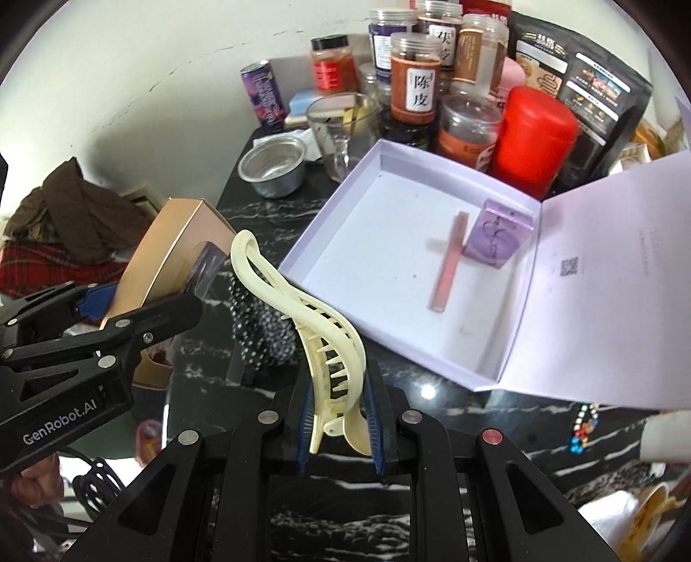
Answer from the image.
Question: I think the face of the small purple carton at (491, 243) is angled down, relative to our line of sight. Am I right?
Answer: yes

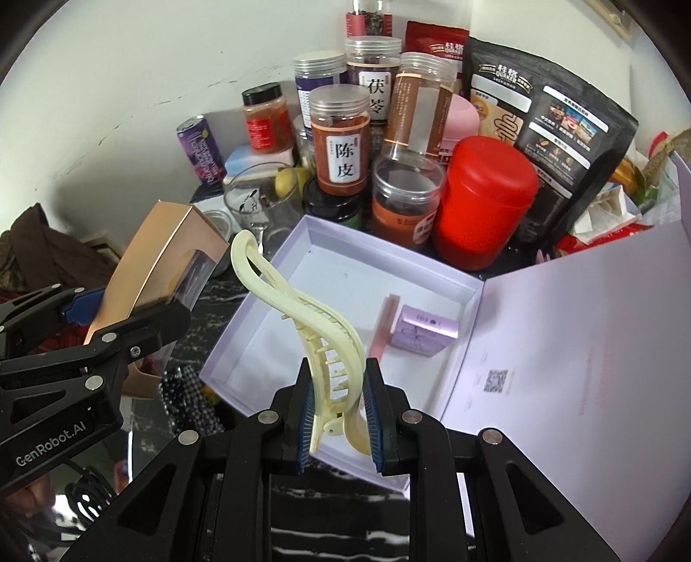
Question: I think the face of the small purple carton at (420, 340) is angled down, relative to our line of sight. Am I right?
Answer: yes

